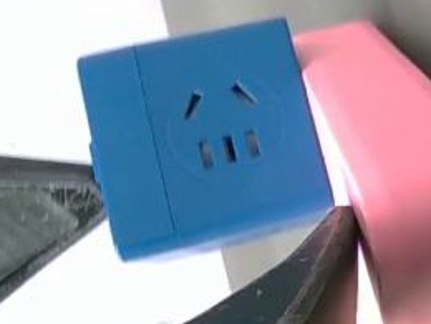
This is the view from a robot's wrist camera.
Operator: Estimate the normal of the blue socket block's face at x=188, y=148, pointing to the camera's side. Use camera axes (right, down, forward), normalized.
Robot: x=-0.14, y=-0.23, z=-0.96
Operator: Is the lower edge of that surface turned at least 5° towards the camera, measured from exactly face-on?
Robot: Yep
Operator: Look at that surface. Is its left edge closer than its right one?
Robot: Nope
